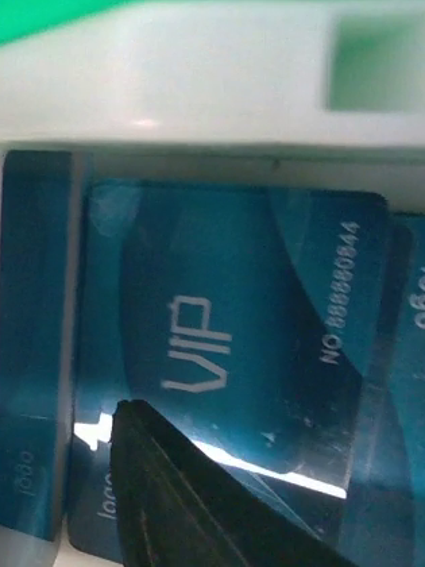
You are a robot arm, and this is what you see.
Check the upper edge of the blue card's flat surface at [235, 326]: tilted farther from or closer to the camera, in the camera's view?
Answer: Closer to the camera
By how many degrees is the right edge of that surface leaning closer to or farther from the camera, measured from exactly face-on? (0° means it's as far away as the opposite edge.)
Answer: Farther from the camera by 7 degrees
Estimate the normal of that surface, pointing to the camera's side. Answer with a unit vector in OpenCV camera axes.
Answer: x=0.08, y=0.20, z=-0.98
